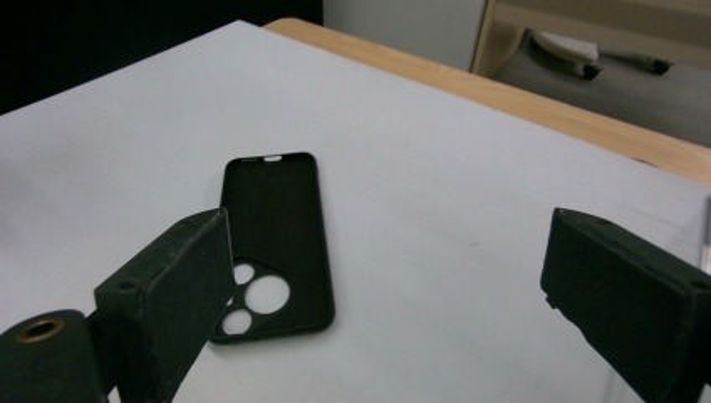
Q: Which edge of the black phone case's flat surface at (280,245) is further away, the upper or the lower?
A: upper
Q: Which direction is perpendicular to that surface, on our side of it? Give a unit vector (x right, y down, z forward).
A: [0.00, -0.68, -0.73]
